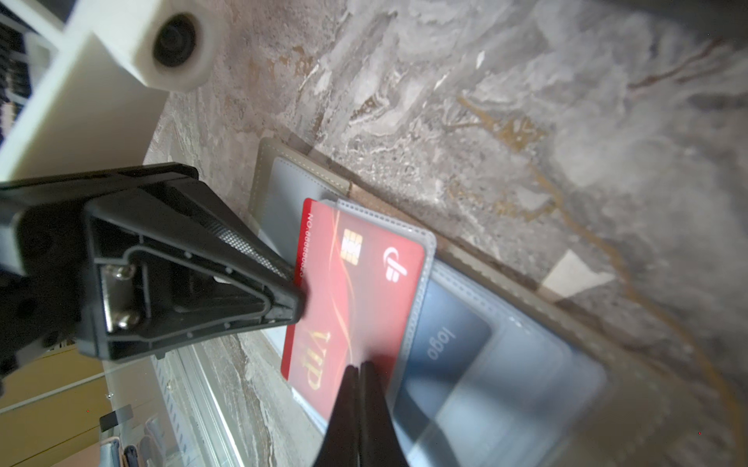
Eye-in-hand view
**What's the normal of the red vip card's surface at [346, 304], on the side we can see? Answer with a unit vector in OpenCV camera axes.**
(-0.54, 0.12, -0.83)

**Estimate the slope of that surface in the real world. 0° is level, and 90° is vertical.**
3 degrees.

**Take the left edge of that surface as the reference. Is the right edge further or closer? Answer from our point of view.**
Closer.

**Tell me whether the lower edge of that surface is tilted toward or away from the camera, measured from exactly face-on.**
Away.

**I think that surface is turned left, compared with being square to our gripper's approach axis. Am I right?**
Yes.

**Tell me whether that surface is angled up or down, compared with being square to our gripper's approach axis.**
Up.

